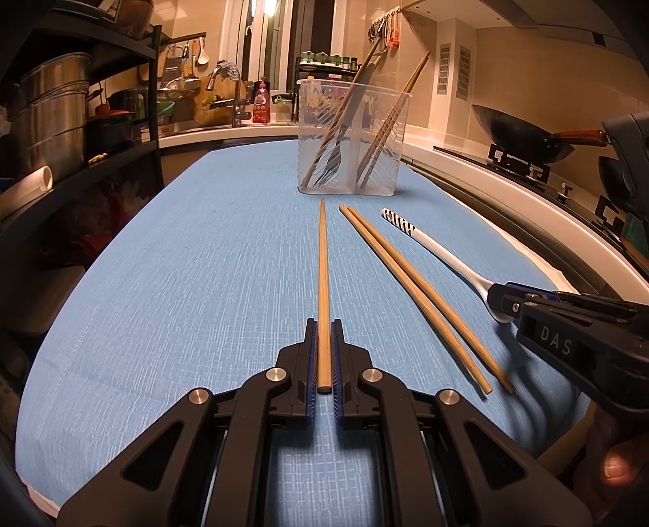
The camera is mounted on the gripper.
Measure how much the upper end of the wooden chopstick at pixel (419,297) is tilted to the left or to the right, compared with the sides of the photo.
39° left.

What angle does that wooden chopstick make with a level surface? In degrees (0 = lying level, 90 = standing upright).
0°.

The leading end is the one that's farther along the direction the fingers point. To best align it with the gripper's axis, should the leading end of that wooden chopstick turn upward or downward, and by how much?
Turn it 19° down.

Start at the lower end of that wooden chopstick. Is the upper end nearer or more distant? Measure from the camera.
More distant.

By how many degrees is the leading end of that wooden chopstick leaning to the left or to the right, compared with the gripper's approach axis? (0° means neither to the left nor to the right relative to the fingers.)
16° left.

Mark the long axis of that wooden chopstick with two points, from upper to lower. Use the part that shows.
(340,205) and (489,393)

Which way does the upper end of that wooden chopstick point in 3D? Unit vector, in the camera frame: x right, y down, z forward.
x=-0.27, y=-0.55, z=0.79

